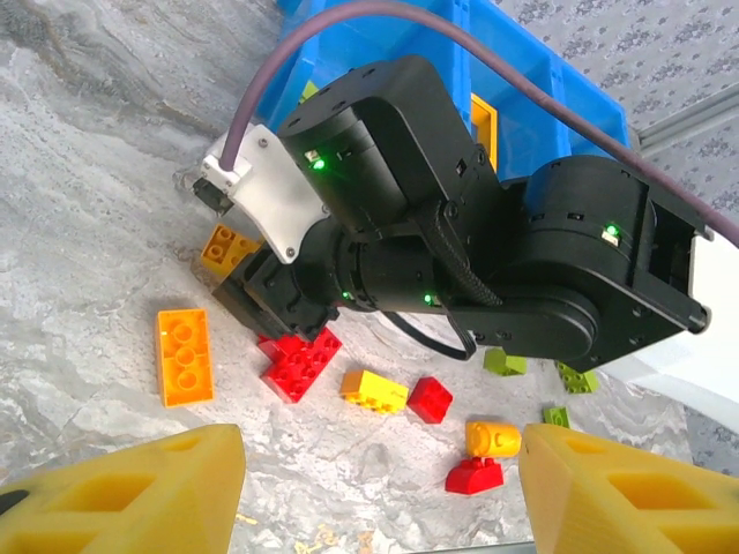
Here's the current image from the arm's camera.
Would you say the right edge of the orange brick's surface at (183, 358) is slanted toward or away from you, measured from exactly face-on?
away
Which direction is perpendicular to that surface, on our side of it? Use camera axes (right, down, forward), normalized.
[0.52, -0.26, -0.82]
